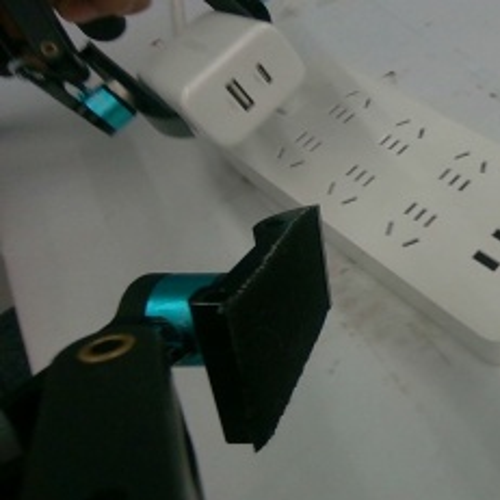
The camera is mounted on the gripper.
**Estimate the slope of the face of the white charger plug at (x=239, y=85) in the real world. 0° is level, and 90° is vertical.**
70°

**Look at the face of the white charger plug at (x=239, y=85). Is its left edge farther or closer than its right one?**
closer

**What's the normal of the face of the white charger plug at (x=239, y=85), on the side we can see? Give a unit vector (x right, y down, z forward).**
(0.33, 0.31, -0.89)

